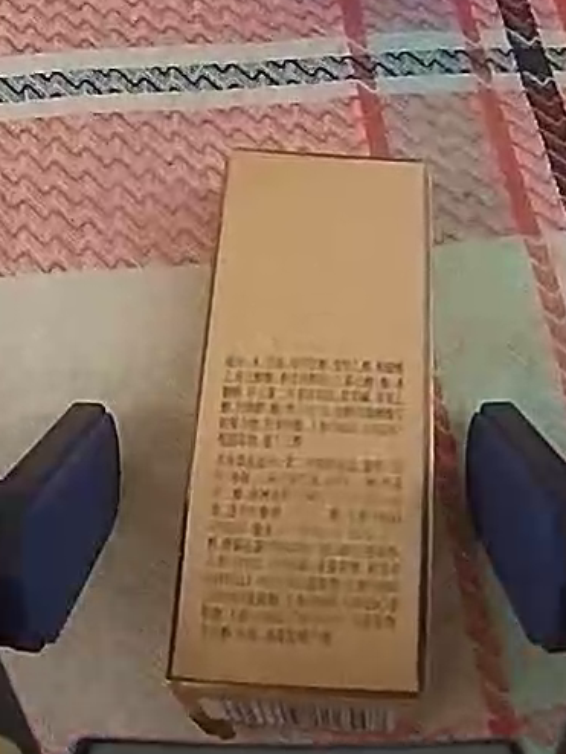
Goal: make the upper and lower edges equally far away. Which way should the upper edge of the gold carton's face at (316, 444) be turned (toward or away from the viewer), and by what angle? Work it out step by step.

Normal (right, down, forward): [-0.01, -0.44, -0.90]
Result: Turn it 23 degrees toward the viewer

